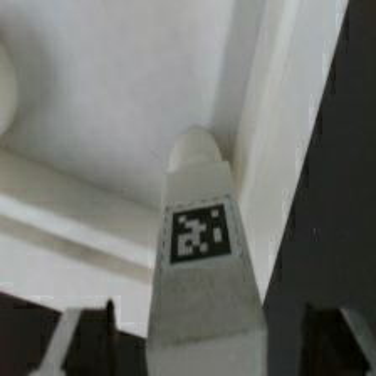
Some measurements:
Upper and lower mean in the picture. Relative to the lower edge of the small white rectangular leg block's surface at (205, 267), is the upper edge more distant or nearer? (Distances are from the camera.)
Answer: more distant
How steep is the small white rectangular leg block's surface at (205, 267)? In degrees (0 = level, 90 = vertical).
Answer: 88 degrees
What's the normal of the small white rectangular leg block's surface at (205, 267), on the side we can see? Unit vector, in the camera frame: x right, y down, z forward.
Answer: (-0.12, -0.90, -0.42)
